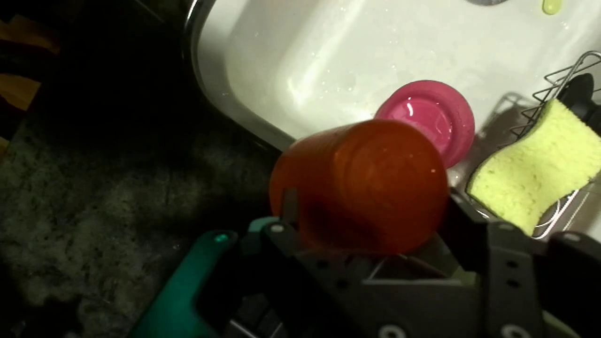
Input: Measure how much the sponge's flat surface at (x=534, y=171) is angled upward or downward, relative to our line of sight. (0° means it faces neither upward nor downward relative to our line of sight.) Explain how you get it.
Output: Normal (right, down, forward): x=-0.06, y=0.00, z=-1.00
Result: 1 degree downward
